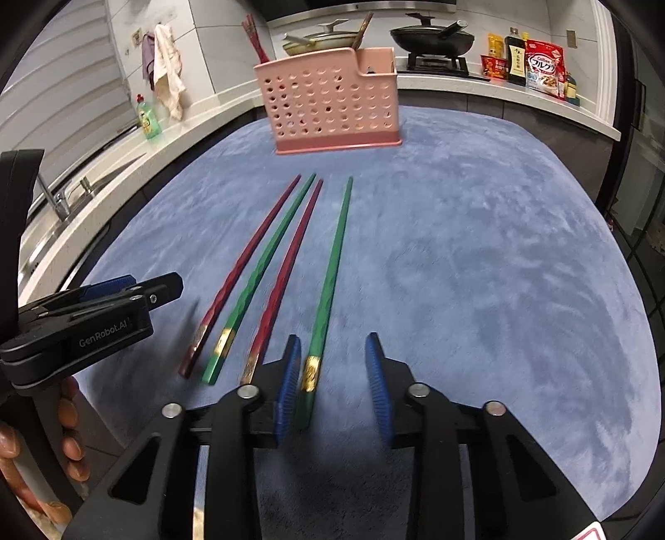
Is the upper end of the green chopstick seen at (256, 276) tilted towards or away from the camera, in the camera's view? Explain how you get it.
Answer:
Ends: upper (315, 173); lower (207, 383)
Axis, lower to upper (right, down, forward): x=0.23, y=-0.75, z=0.62
Result: Away.
